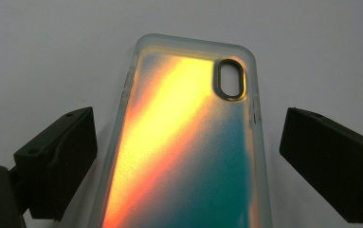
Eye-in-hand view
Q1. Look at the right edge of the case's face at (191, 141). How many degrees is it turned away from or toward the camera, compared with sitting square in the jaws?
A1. 5° away

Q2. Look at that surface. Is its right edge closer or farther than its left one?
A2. farther

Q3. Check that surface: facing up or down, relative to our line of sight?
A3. up

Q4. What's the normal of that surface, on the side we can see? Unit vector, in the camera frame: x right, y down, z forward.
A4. [0.15, -0.48, -0.87]

